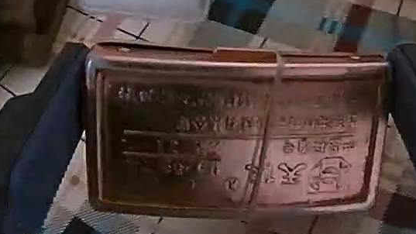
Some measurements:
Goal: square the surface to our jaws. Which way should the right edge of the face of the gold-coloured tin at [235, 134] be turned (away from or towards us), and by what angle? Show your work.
Normal (right, down, forward): [0.03, 0.19, -0.98]
Line between the fingertips: [1.00, 0.01, -0.06]
Result: Turn it towards us by 5°
